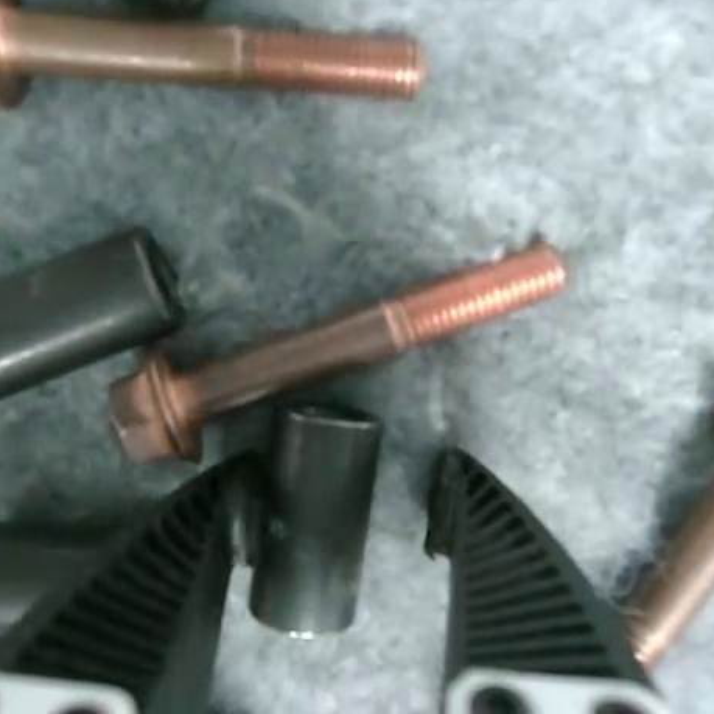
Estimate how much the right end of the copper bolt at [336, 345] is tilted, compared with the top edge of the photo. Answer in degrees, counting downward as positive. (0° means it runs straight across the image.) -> -20
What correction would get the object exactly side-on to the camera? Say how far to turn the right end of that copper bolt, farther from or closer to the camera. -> turn it closer to the camera by 1°
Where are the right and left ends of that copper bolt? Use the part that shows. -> [563, 264] and [114, 425]
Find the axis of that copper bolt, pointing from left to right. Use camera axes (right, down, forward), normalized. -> x=0.94, y=-0.34, z=0.04
